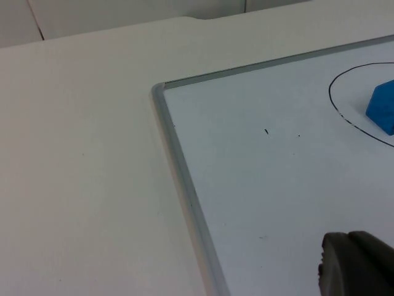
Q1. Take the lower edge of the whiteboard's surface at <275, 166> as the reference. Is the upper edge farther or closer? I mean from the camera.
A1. Farther.

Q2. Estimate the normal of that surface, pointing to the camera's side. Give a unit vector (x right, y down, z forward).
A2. [-0.04, -0.67, -0.74]

